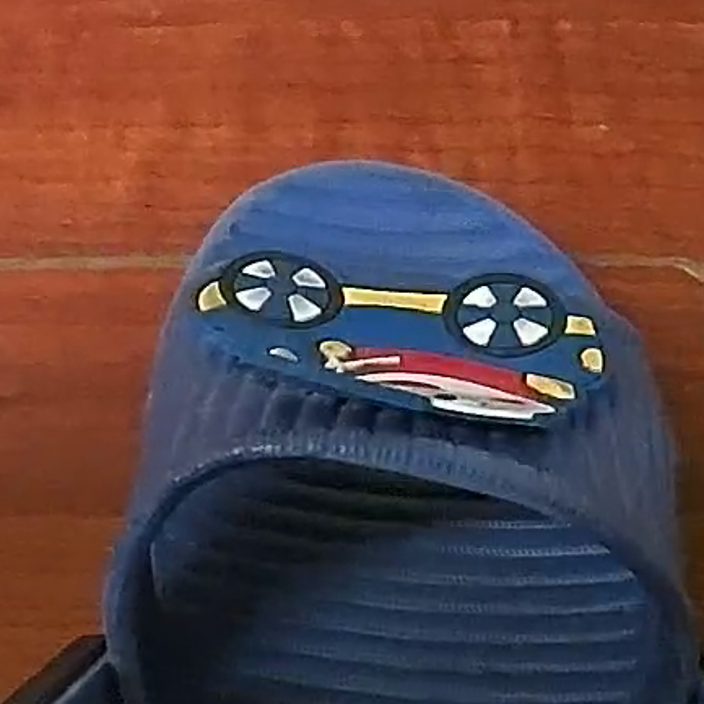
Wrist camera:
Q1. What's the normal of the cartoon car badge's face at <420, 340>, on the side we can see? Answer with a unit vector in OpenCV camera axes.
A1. x=0.06, y=-0.81, z=-0.58

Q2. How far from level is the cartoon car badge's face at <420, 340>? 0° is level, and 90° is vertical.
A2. 22 deg

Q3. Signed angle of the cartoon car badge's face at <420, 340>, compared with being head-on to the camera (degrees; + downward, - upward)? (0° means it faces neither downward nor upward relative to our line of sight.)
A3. -55

